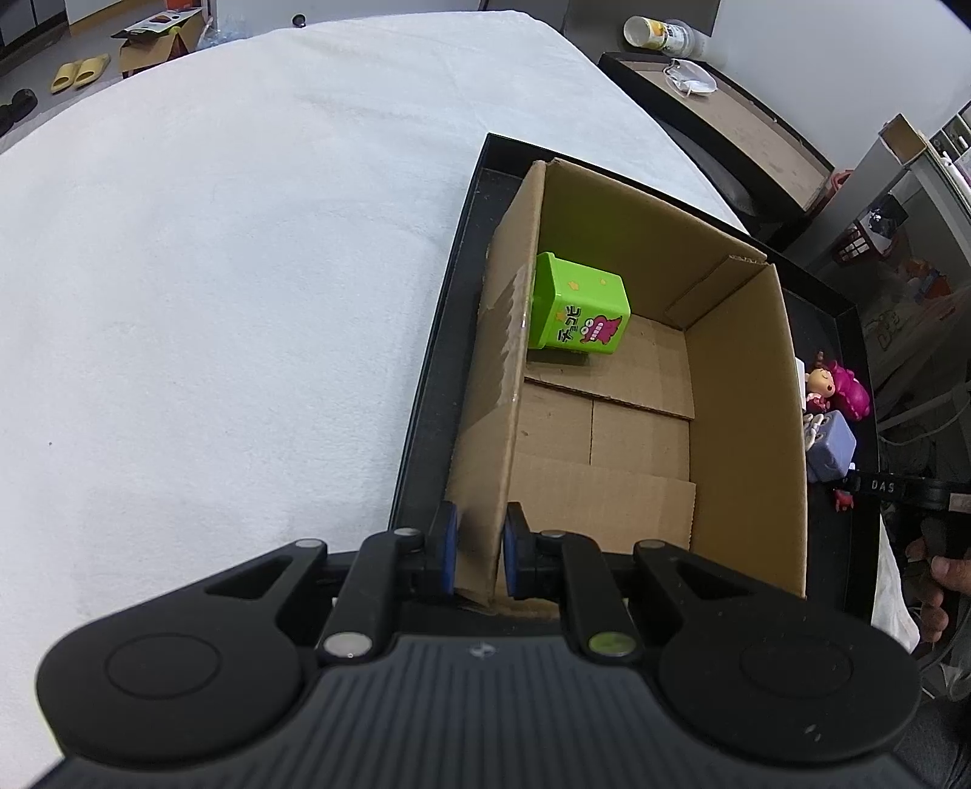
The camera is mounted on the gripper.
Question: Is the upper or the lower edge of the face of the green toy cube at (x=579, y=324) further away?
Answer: the lower edge

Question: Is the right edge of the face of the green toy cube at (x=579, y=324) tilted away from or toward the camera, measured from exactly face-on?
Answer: away from the camera

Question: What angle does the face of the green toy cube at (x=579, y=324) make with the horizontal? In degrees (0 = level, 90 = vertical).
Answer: 64°

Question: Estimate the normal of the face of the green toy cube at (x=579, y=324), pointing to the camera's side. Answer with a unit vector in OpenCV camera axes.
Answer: [0.15, 0.68, -0.72]

